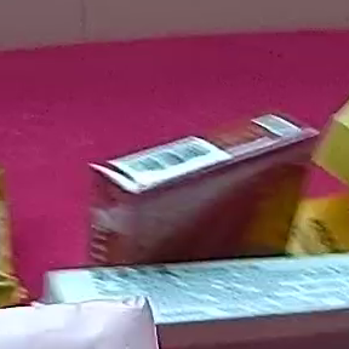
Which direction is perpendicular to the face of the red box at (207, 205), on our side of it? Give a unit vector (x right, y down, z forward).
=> (0.65, 0.41, -0.64)
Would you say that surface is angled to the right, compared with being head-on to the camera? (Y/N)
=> Y
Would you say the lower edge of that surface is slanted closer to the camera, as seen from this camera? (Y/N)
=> N
